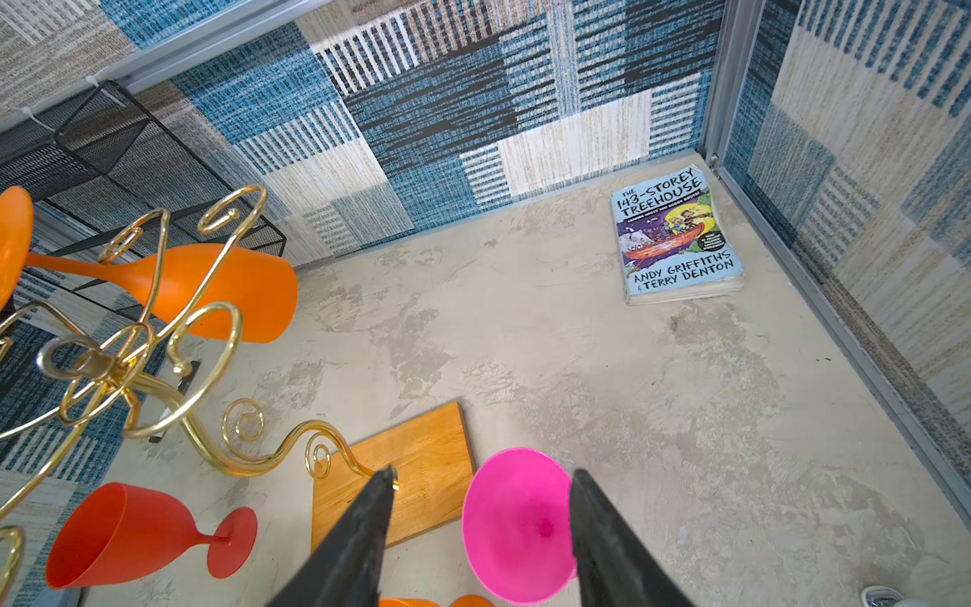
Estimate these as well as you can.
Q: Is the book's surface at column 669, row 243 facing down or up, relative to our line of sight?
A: up
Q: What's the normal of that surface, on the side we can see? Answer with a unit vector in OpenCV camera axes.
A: x=-0.40, y=-0.53, z=-0.74
